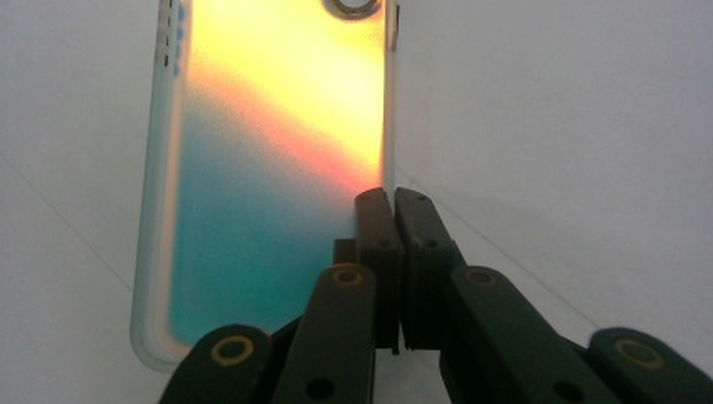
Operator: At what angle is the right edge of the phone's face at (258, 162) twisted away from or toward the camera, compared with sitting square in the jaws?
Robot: 7 degrees toward the camera
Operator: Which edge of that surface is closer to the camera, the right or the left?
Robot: the right edge
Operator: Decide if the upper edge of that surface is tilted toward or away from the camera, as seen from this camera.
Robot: away from the camera
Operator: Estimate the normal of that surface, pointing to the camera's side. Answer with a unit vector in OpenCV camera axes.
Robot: (-0.11, -0.11, -0.99)
